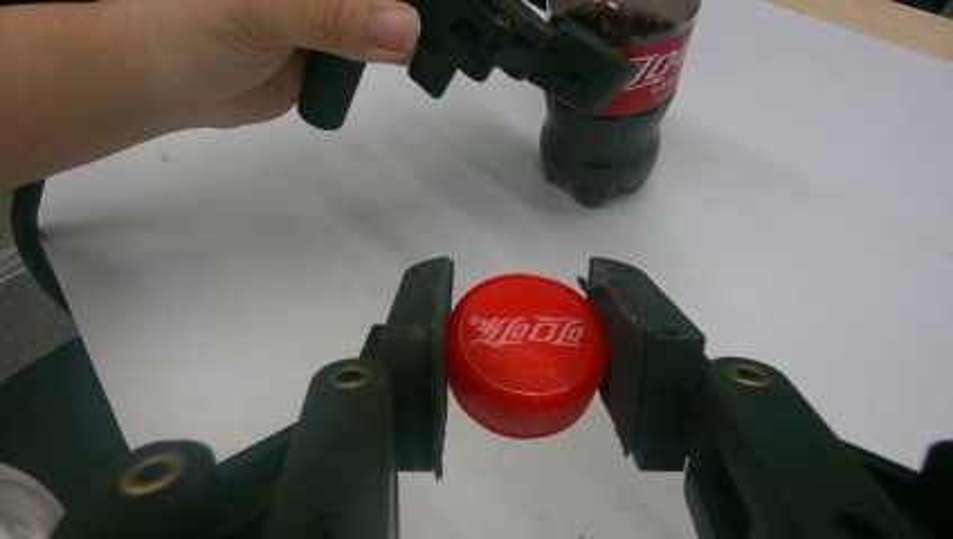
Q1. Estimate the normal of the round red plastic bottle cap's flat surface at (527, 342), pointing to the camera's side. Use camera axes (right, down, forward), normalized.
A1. [0.04, -0.63, -0.78]

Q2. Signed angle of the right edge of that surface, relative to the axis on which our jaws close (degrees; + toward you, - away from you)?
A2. -2

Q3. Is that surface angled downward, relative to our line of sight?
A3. No

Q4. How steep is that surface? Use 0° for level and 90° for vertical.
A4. 9 deg

